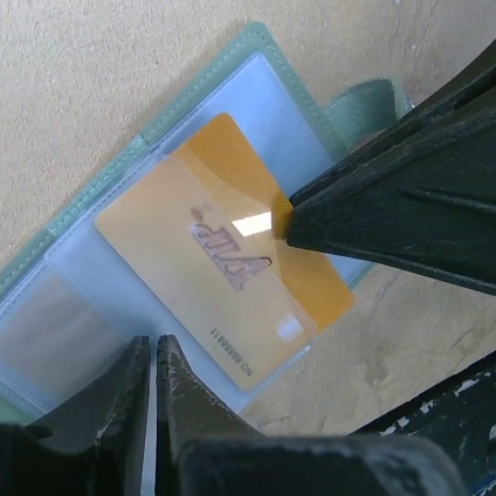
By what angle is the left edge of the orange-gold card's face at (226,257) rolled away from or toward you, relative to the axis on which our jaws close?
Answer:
Toward me by 9°
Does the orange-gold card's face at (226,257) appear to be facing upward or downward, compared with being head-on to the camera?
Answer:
Downward
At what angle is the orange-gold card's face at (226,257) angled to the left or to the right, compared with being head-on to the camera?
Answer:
To the right by 16°
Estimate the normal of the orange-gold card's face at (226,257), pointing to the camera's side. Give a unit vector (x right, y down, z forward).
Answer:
(0.31, 0.21, -0.93)
